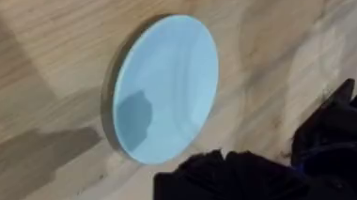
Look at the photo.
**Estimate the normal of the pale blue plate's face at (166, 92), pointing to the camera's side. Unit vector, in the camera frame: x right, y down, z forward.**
[0.74, 0.27, -0.61]

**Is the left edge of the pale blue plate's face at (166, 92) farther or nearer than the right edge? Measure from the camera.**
Nearer.

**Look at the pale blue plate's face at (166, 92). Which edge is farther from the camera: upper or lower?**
Lower.

